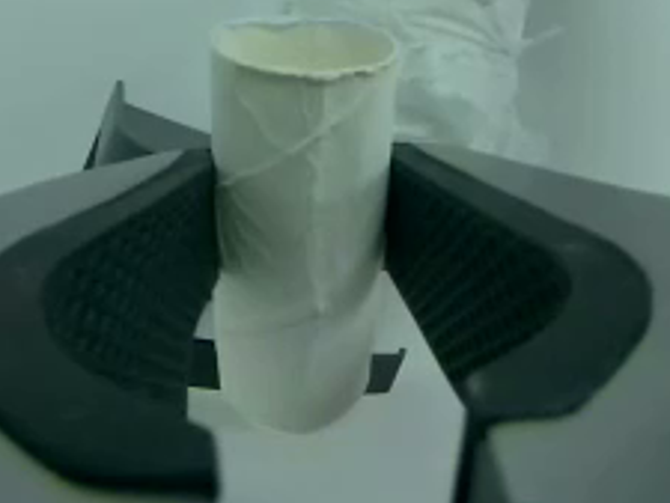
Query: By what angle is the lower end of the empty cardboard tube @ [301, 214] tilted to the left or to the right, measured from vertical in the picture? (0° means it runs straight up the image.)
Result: 2 degrees to the left
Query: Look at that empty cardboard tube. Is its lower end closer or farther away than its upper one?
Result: Farther away
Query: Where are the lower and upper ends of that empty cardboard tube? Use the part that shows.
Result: [290, 433] and [308, 19]
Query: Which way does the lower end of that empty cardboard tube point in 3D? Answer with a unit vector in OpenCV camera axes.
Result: x=-0.06, y=0.71, z=0.70
